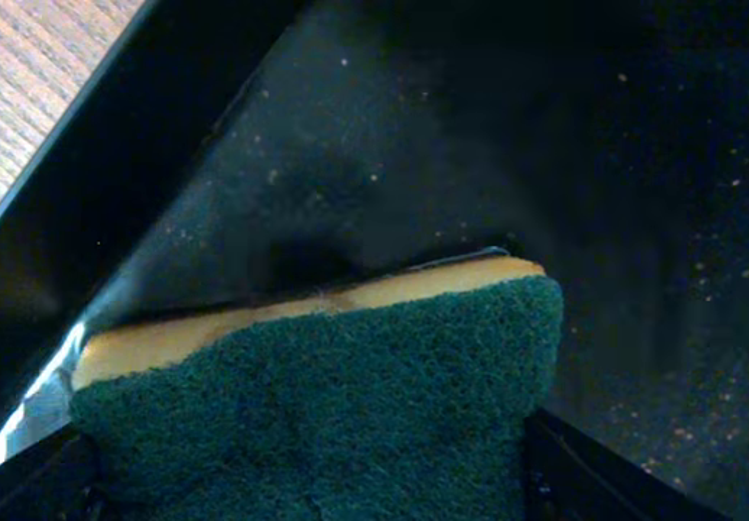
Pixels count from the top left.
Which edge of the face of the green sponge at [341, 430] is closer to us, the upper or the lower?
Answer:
upper
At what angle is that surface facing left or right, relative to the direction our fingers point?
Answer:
right by 4°
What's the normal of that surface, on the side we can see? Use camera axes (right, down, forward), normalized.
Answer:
(0.17, 0.19, -0.97)
